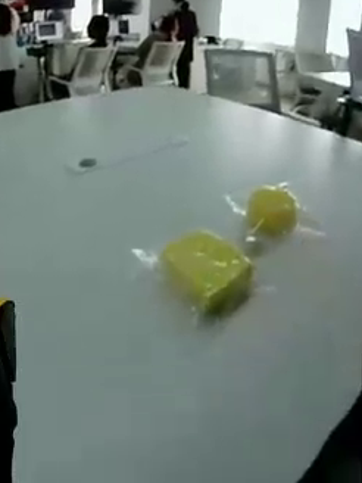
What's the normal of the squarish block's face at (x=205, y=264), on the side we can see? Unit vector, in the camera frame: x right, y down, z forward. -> (0.03, -0.73, -0.69)
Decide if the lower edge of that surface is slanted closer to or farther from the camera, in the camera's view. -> Closer to the camera.
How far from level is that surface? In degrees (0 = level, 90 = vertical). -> 3°.
